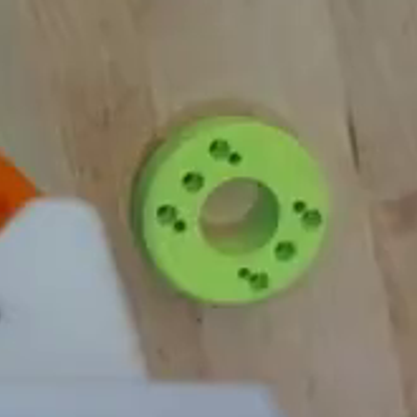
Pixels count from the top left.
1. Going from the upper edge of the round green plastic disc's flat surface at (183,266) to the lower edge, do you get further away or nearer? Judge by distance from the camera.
further away
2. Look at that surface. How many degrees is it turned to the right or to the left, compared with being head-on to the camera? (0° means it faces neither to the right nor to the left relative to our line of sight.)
right by 23 deg
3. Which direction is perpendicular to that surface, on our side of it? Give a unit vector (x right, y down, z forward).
(0.39, 0.29, -0.87)
